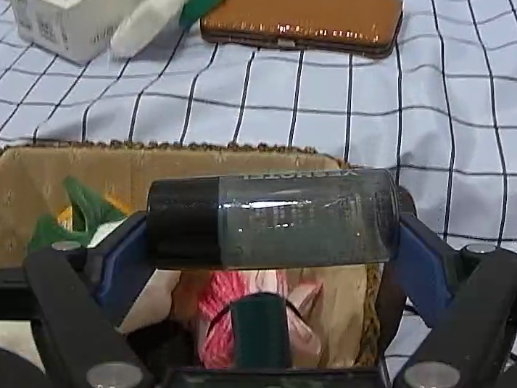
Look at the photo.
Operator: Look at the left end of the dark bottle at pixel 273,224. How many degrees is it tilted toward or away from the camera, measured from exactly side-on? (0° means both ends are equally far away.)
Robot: 3° away
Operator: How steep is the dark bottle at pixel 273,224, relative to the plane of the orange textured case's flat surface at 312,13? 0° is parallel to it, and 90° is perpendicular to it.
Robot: 0°
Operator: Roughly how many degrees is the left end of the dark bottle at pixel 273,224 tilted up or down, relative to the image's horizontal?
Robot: 3° down
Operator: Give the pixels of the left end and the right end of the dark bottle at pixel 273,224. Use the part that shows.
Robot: 146,228 and 399,215
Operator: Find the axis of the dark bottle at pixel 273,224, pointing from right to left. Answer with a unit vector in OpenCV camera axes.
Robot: (-1.00, 0.05, 0.08)
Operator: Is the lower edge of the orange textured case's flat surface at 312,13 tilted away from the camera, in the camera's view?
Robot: no
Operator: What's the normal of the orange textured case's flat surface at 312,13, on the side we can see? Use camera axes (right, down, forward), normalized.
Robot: (-0.10, -0.64, -0.76)
